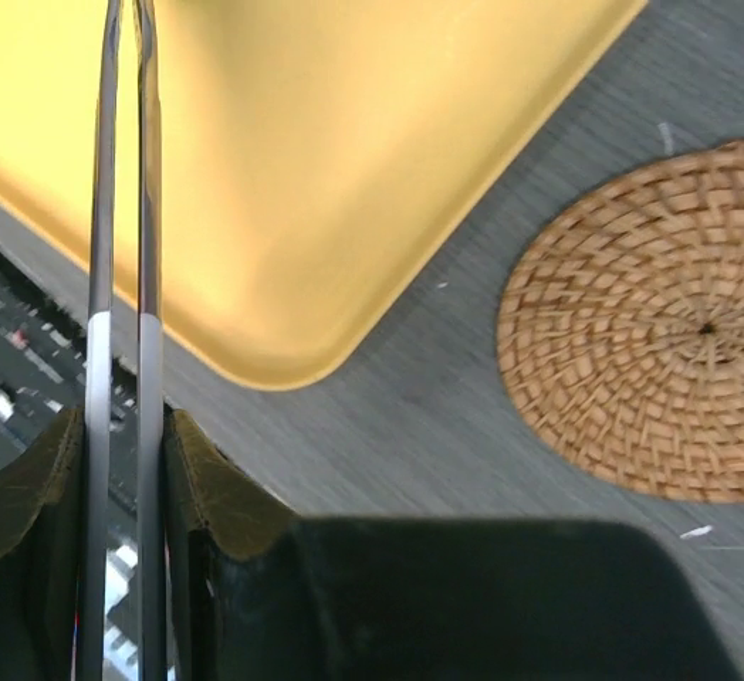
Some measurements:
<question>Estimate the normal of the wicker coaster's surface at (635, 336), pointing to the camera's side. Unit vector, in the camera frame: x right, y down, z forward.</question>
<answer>[-0.10, 0.23, -0.97]</answer>
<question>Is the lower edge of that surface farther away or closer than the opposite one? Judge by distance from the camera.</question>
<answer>Farther away</answer>
